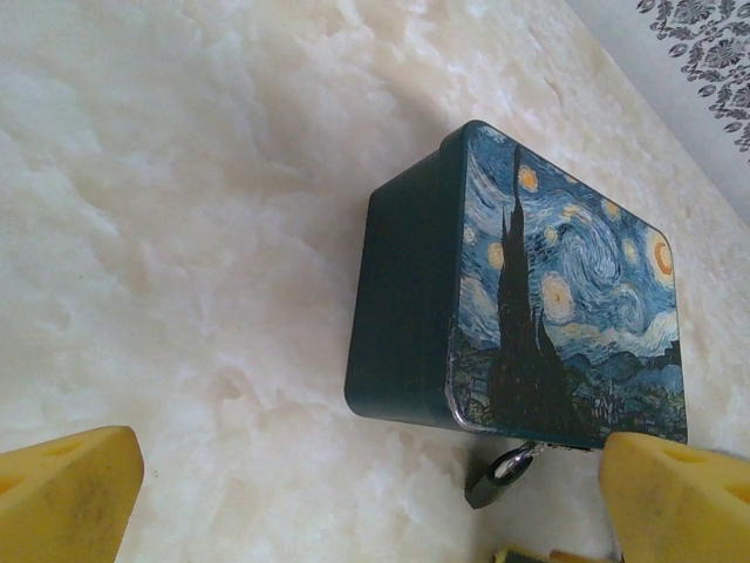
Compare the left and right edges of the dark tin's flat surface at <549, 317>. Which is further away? Right.
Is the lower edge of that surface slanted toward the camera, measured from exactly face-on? Yes.
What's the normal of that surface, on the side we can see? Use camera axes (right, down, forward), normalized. [0.55, -0.20, -0.81]
